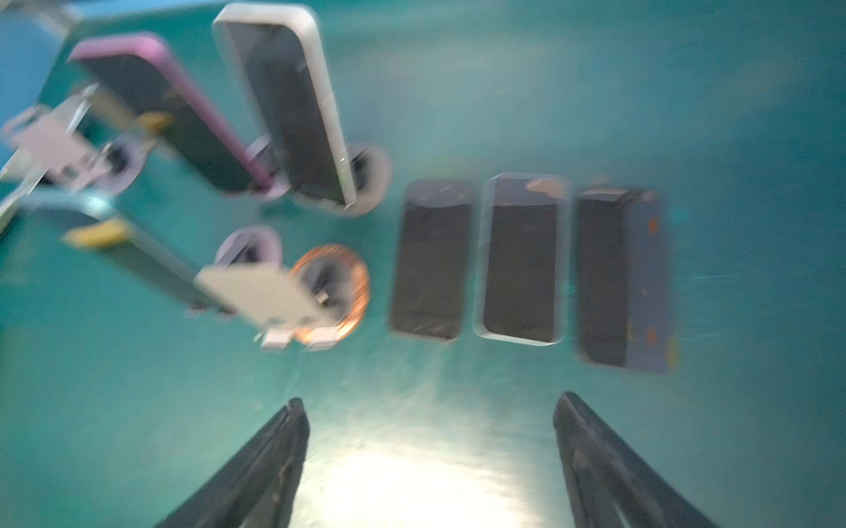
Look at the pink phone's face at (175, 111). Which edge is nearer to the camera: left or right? the right edge
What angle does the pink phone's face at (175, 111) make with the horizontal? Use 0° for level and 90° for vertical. 75 degrees
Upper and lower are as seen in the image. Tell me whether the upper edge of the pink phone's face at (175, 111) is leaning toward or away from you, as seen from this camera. toward me
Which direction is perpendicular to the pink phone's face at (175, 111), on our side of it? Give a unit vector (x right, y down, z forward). [-0.08, 0.90, -0.44]
